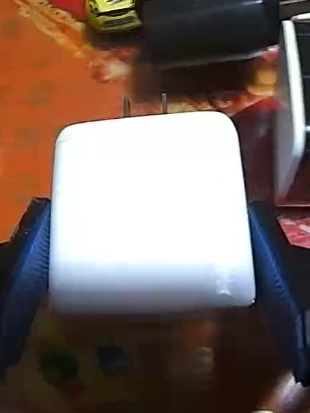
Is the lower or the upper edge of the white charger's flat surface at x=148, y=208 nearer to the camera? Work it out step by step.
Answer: Normal (right, down, forward): (-0.08, -0.43, -0.90)
Result: lower
